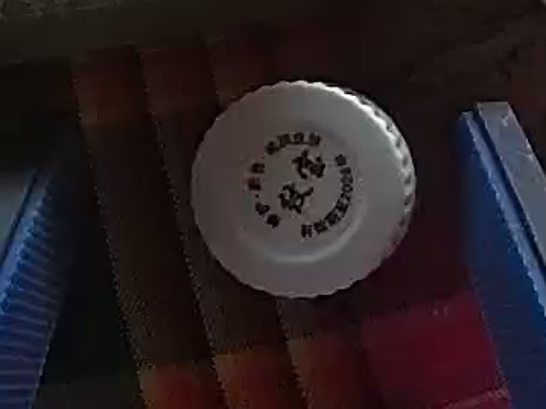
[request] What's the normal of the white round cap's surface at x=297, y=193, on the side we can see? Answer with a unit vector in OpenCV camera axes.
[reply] x=-0.18, y=0.07, z=-0.98
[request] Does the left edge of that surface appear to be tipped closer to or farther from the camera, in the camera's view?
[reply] farther
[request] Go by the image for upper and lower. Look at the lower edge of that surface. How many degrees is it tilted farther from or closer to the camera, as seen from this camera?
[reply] farther by 3°
